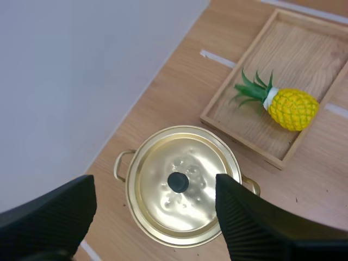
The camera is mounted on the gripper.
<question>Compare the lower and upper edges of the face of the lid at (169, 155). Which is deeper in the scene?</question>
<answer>Upper</answer>
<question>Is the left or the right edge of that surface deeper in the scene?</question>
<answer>Left</answer>
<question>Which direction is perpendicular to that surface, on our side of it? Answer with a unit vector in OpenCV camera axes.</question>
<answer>(-0.29, -0.27, -0.92)</answer>
